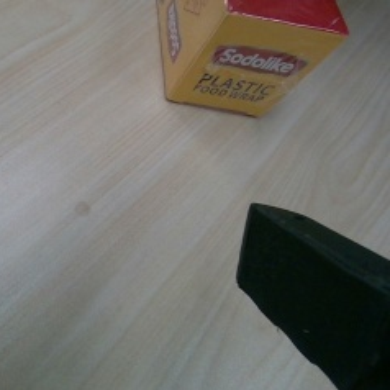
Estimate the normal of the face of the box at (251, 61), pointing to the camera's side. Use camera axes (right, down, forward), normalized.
x=0.09, y=0.88, z=-0.46
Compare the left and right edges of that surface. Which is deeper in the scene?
Right.
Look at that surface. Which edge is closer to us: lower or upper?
Upper.
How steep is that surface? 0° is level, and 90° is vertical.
89 deg.
